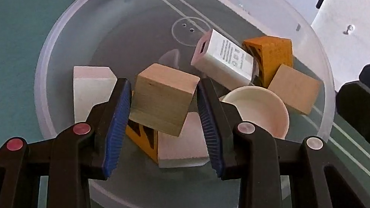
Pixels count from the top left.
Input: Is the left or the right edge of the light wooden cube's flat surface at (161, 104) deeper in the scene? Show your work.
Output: Normal (right, down, forward): x=-0.26, y=0.45, z=-0.85
Result: The left edge
